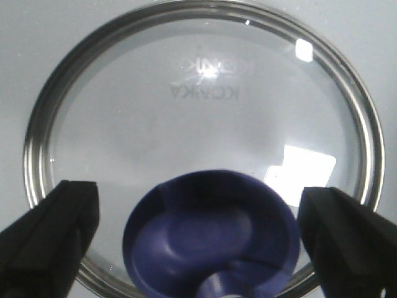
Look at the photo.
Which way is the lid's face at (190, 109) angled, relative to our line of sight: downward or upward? down
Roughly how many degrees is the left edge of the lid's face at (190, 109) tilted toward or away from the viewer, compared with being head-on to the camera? away by 2 degrees
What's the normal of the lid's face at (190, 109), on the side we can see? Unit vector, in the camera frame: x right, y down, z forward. (-0.01, 0.32, -0.95)
